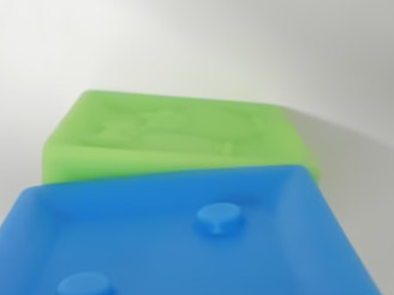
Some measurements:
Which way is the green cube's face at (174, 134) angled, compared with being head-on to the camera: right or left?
right
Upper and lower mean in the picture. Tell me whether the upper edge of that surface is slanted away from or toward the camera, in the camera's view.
away
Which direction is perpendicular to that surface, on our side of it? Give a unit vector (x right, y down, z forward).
(0.09, -0.95, -0.30)
